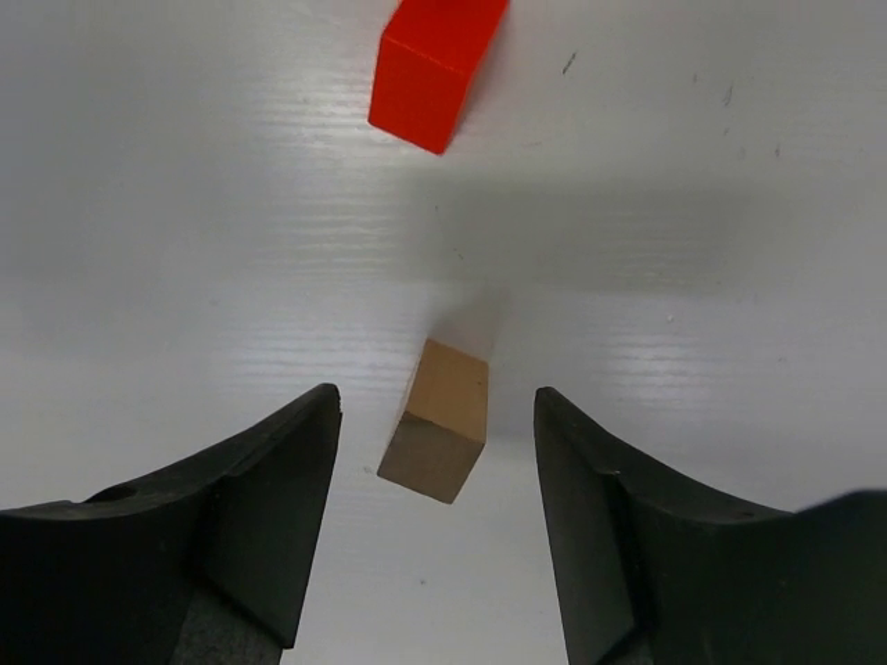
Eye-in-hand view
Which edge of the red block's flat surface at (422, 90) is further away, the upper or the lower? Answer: lower
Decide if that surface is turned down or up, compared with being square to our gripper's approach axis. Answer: down
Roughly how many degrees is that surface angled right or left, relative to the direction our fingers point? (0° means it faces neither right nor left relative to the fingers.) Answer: left by 21°
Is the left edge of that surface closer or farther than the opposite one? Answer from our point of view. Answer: farther
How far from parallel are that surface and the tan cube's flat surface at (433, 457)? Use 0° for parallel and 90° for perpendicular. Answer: 47°
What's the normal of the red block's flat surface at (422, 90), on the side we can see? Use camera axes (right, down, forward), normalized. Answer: x=-0.36, y=0.86, z=-0.35
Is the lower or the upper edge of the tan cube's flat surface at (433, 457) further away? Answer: lower
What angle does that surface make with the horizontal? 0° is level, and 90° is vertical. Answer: 2°
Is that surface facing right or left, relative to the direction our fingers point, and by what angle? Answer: left by 4°
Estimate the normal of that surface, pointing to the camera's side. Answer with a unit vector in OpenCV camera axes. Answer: x=-0.09, y=0.37, z=-0.93
